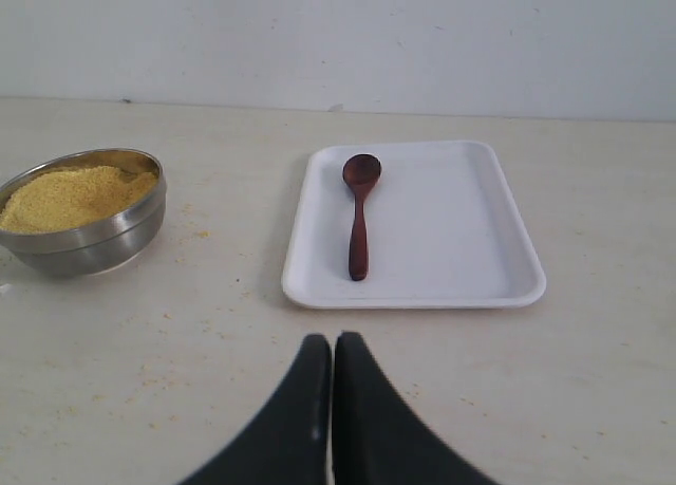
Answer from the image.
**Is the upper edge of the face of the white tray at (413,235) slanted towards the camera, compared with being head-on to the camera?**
Nope

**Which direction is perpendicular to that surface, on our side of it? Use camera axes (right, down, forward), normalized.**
x=-0.06, y=-0.80, z=-0.60

